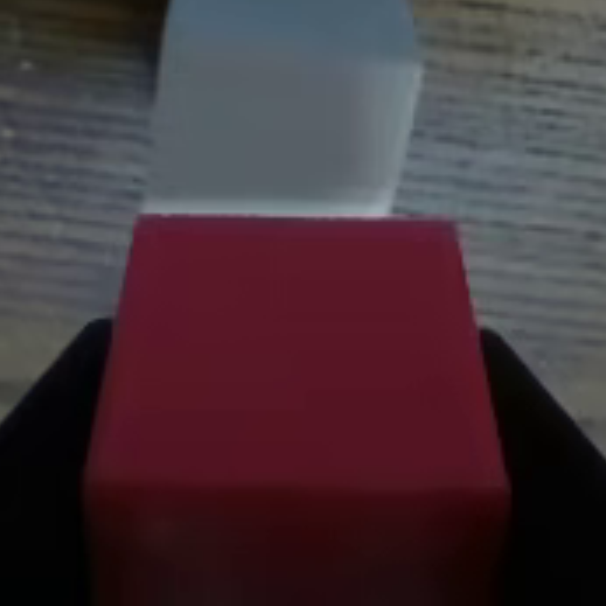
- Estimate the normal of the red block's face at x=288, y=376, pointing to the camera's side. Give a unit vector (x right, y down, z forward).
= x=0.05, y=-0.70, z=-0.71
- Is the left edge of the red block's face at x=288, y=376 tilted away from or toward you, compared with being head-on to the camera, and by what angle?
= Toward by 3 deg
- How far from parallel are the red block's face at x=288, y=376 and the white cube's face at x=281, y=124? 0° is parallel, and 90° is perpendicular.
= 81 deg
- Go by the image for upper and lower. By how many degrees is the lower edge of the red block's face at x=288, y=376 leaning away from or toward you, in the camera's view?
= Toward by 41 deg
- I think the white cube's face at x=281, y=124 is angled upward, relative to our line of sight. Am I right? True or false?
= False
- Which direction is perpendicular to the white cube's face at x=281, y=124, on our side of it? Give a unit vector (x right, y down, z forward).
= x=-0.03, y=0.59, z=-0.80
